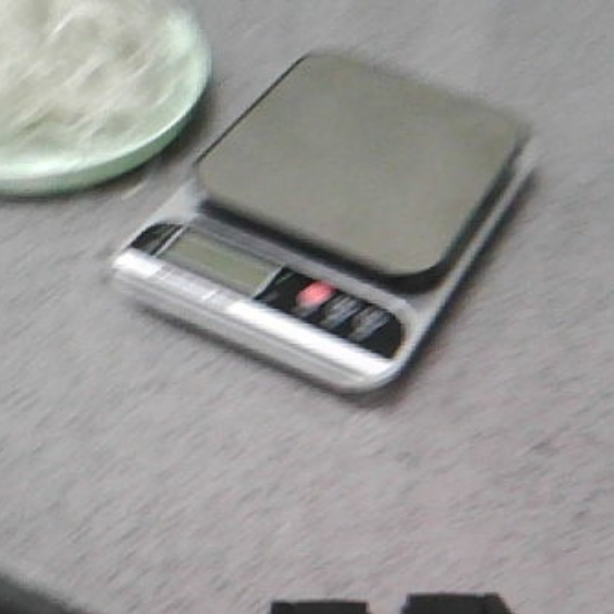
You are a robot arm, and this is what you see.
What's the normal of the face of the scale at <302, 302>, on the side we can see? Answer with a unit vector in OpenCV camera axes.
[-0.02, -0.62, -0.78]
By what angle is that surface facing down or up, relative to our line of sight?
up by 39 deg
